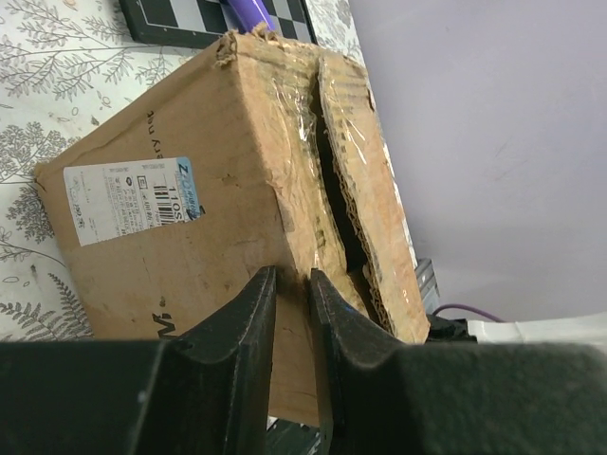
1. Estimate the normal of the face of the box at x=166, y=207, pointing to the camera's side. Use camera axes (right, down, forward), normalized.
x=-0.56, y=0.30, z=-0.78
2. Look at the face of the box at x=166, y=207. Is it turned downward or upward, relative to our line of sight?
down
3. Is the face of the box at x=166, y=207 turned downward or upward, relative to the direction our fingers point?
up
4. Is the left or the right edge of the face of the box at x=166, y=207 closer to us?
right
